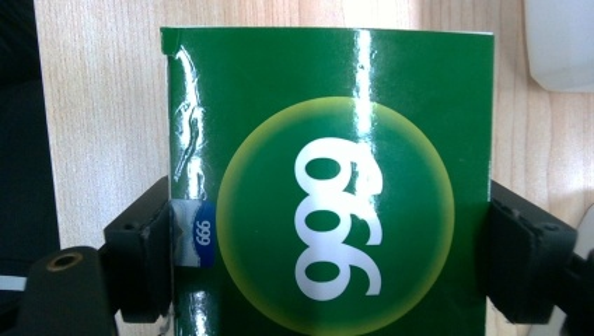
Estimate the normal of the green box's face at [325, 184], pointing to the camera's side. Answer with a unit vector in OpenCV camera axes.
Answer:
[0.02, 0.09, -1.00]
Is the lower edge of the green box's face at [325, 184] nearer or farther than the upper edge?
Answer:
farther
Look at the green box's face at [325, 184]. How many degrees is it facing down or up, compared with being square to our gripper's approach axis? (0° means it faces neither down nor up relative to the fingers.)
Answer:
up by 13°
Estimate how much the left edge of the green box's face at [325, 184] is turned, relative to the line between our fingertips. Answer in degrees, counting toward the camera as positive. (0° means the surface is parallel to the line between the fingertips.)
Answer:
1
